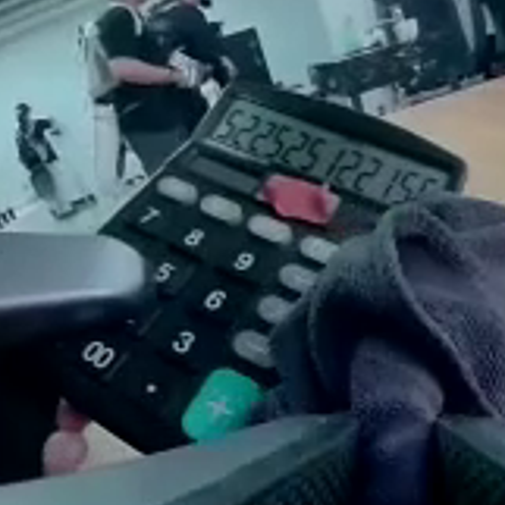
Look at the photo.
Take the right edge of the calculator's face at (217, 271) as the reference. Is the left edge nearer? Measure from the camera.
Nope.
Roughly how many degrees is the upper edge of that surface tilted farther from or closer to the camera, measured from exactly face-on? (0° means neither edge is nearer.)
Farther from the camera by 32°.
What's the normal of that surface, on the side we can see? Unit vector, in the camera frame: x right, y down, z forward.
(-0.11, -0.56, -0.82)
